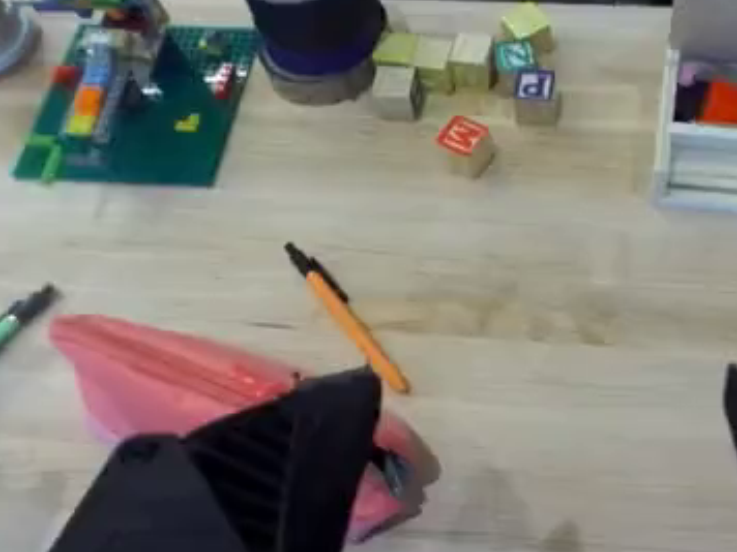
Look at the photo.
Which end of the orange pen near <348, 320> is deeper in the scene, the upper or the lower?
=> The upper end.
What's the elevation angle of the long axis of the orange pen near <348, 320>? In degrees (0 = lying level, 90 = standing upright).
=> 1°.
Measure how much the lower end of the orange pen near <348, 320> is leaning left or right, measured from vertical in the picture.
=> 37° right.
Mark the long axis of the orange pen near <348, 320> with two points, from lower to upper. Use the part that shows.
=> <404, 394> and <290, 242>
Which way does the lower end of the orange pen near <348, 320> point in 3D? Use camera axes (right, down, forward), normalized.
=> [0.52, 0.68, -0.51]
